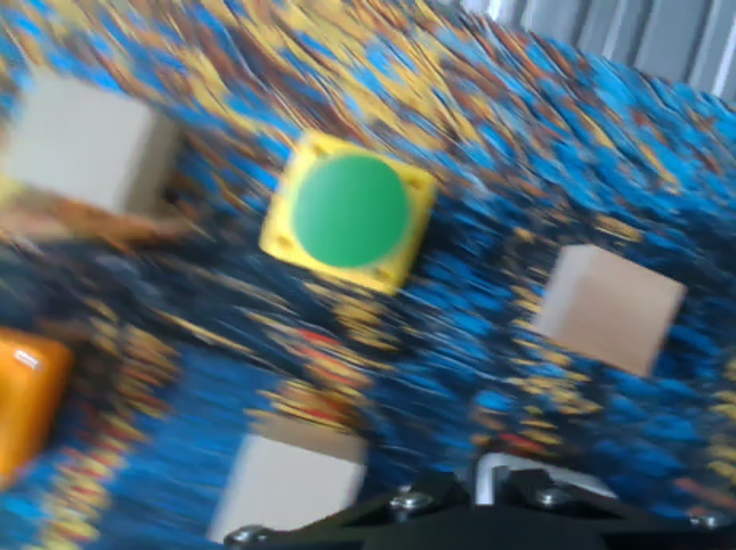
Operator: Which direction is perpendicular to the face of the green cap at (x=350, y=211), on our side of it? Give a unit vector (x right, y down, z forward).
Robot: (0.02, 0.00, -1.00)
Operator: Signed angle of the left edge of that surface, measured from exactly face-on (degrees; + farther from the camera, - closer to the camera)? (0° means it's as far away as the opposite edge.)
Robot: 0
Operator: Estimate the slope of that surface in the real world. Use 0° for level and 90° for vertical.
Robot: 2°
